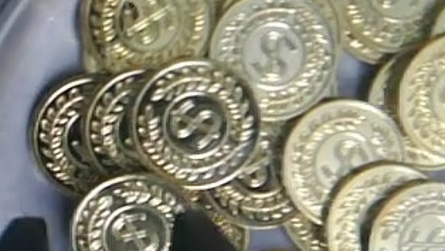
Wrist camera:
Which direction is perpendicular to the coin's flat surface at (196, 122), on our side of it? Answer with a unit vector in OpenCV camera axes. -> (0.19, 0.20, -0.96)
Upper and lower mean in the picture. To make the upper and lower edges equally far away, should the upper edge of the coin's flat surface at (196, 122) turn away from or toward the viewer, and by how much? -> Turn it away from the viewer by 12°.
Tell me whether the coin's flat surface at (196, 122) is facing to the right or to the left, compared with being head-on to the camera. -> To the right.
